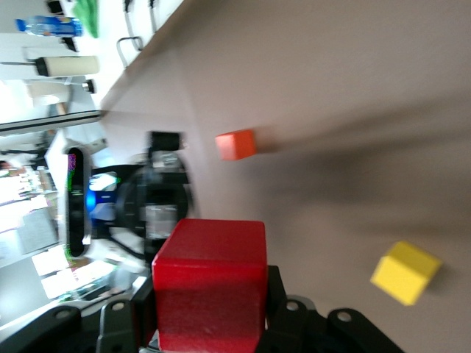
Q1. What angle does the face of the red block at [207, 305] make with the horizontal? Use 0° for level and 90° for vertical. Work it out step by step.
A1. Normal (right, down, forward): [-0.08, 0.19, -0.98]
Up: [-0.76, 0.27, -0.60]
Result: 46 degrees.

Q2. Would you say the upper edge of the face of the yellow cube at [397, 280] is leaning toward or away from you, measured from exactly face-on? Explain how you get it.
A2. Normal (right, down, forward): [-0.83, 0.16, -0.54]
Result: Toward me.

